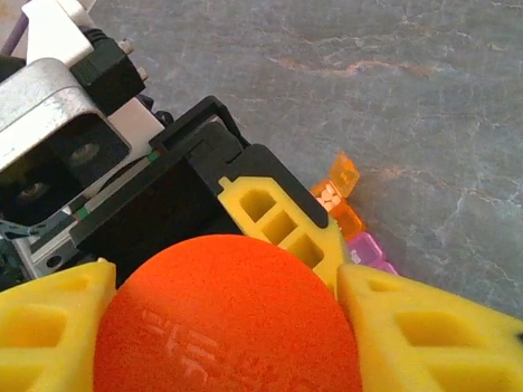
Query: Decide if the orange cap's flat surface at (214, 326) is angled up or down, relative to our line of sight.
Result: up
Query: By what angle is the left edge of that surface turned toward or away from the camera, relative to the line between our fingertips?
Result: away by 1 degree
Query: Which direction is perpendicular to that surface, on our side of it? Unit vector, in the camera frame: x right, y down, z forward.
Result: (0.03, -0.50, -0.86)
